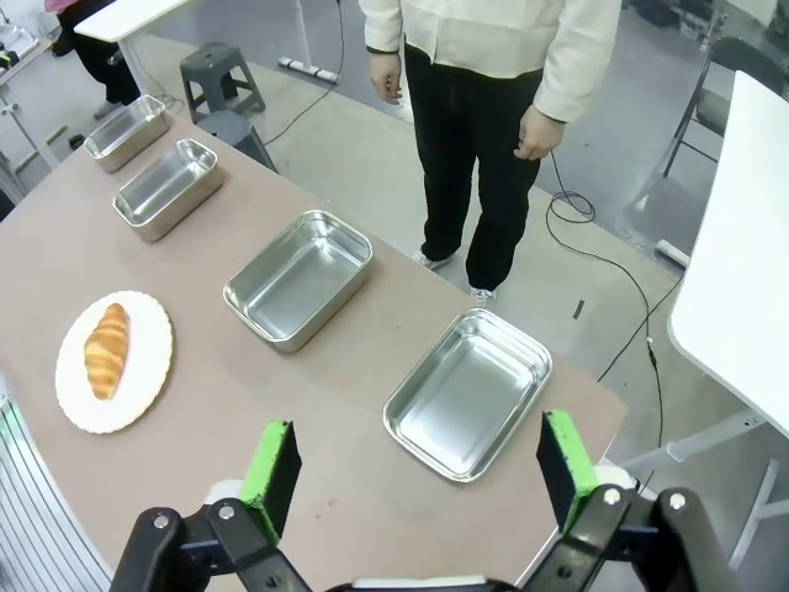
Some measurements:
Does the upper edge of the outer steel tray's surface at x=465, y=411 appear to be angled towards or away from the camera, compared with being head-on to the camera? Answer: Away from the camera
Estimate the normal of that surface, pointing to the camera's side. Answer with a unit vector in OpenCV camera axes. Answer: [-0.04, -0.49, -0.87]
